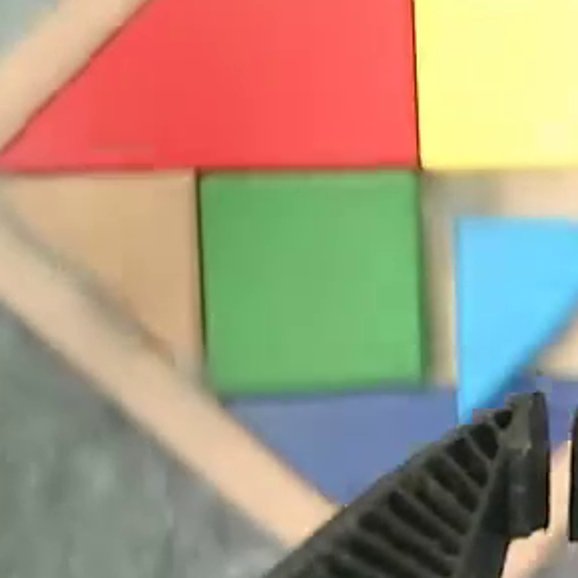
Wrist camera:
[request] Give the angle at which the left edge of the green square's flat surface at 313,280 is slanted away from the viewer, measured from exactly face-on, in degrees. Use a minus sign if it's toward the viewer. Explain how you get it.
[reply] Normal (right, down, forward): x=-0.22, y=-0.03, z=-0.98
Result: 11
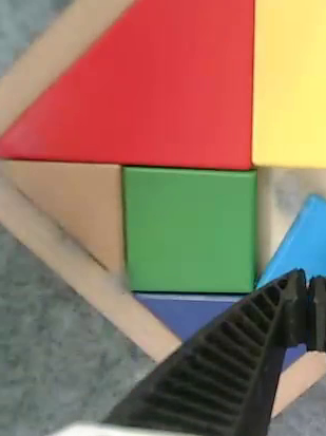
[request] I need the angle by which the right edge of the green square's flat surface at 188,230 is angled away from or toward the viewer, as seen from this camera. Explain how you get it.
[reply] Normal (right, down, forward): x=-0.27, y=0.21, z=-0.94
Result: Toward by 14 deg.
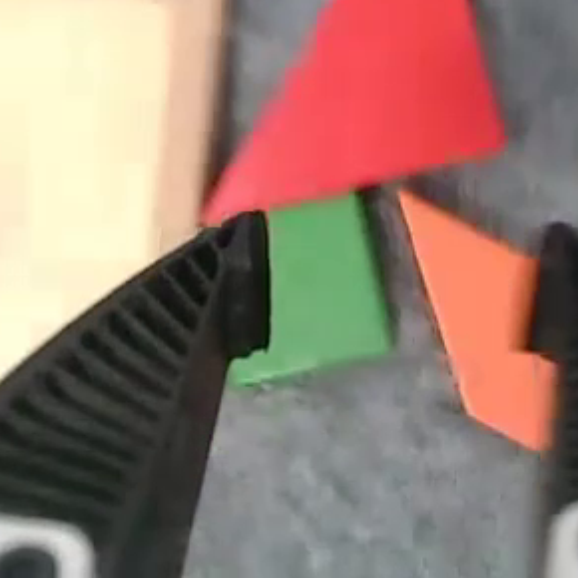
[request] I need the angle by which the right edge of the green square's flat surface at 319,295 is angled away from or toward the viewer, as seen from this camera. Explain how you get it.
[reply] Normal (right, down, forward): x=-0.23, y=0.05, z=-0.97
Result: Toward by 12 deg.
